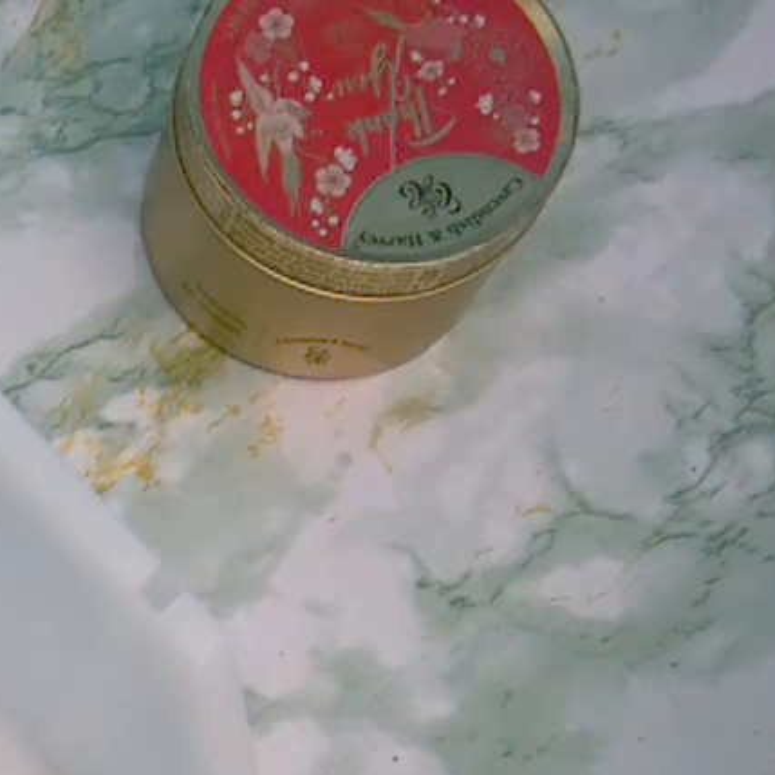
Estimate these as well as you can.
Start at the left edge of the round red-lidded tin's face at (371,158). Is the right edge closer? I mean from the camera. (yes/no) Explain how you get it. Normal (right, down, forward): [0.38, -0.55, -0.74]
Result: no
